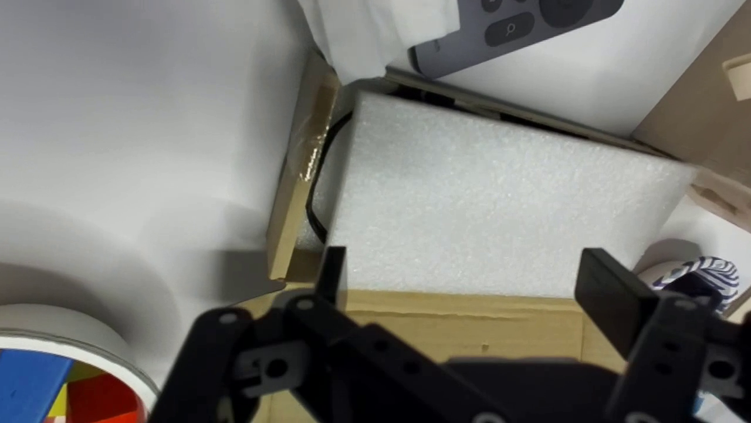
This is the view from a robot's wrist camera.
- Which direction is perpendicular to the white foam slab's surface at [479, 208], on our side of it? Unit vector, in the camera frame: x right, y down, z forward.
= x=0.24, y=0.45, z=-0.86
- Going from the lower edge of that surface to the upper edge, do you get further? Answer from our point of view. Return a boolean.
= false
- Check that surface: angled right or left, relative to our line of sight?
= right
